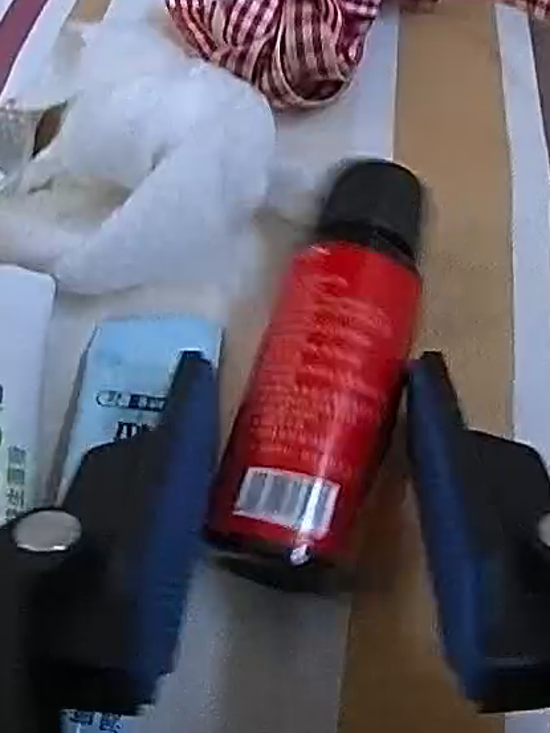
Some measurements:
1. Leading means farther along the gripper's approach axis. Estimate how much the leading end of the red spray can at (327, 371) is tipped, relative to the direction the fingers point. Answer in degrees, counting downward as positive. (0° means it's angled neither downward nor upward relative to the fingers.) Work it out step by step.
Ends: upper (389, 161); lower (263, 578)
Axis, lower to upper (right, down, forward): (0.29, -0.86, 0.42)
Fingers: (0.04, -0.47, 0.88)
Result: -35
